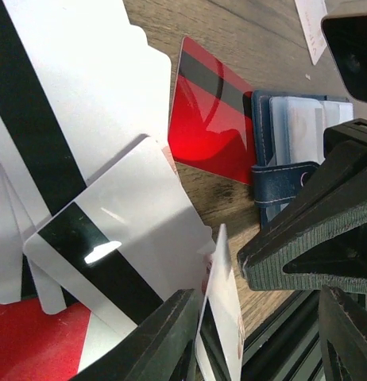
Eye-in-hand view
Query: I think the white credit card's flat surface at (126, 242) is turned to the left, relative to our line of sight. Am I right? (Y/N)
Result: N
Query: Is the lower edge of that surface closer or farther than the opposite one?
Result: farther
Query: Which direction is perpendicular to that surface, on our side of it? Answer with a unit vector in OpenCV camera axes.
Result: [0.71, 0.07, -0.70]
